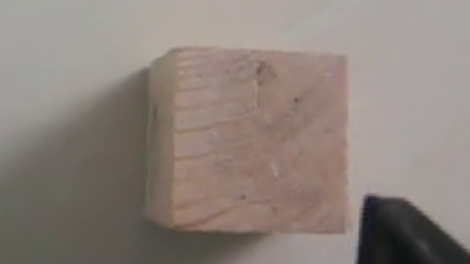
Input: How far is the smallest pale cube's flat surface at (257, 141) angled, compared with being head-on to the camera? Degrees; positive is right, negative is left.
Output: 15
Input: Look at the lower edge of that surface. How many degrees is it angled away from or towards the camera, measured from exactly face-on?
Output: Towards the camera by 3°.
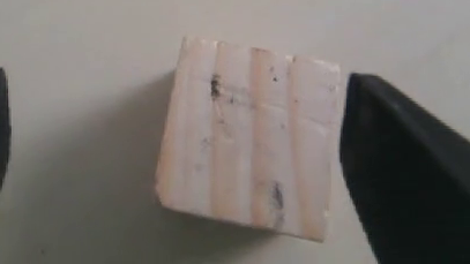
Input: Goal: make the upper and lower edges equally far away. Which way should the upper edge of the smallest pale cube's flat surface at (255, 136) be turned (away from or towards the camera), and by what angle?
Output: Turn it towards the camera by 4°.
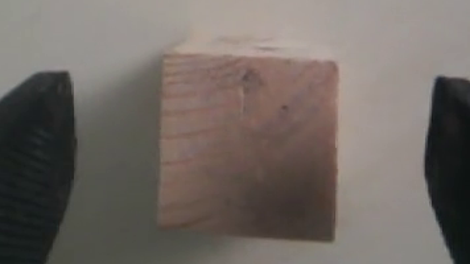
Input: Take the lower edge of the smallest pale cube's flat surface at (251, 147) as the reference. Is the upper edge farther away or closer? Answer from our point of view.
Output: Closer.
